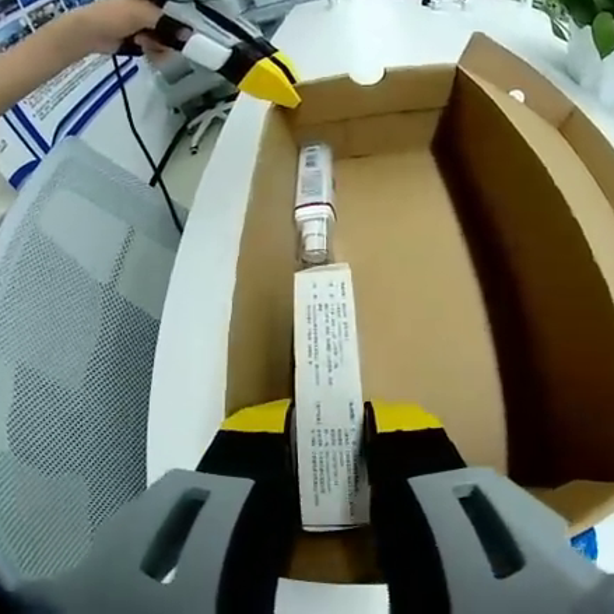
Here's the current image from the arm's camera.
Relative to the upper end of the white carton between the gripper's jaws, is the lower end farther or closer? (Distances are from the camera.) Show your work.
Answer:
Ends: lower column 335, row 530; upper column 322, row 265
Axis, upper to lower (right, down, forward): [0.01, 0.91, -0.42]
Result: Closer
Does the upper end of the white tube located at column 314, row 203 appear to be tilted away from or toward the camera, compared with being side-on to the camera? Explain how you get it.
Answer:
Ends: upper column 313, row 143; lower column 315, row 263
Axis, lower to upper (right, down, forward): [-0.01, -0.95, 0.31]
Result: Away
